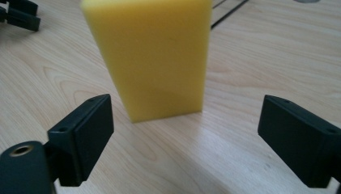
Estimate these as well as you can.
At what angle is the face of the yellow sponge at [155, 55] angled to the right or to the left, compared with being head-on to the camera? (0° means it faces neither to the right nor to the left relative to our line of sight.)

Right by 7°

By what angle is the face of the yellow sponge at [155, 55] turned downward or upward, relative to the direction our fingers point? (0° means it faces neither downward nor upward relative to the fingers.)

Down by 31°

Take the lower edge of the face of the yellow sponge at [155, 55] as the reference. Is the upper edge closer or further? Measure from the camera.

Closer

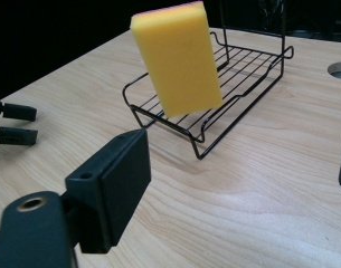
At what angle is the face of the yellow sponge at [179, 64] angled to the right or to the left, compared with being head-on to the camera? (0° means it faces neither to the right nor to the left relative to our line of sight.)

Right by 1°

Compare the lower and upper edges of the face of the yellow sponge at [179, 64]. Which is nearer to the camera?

Upper

